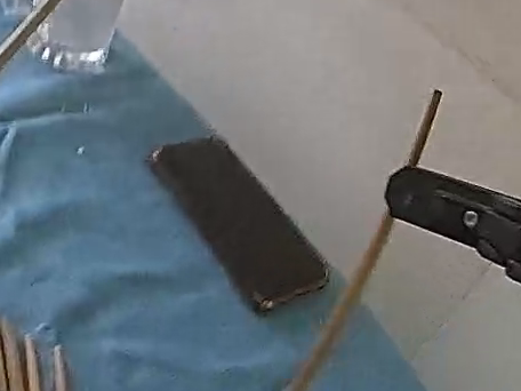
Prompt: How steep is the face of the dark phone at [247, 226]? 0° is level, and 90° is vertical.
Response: 4°

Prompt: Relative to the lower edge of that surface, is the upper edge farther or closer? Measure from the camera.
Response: farther

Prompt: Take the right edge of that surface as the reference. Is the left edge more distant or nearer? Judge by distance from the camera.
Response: nearer

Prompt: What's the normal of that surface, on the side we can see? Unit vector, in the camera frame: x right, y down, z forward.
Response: (0.39, -0.71, -0.59)

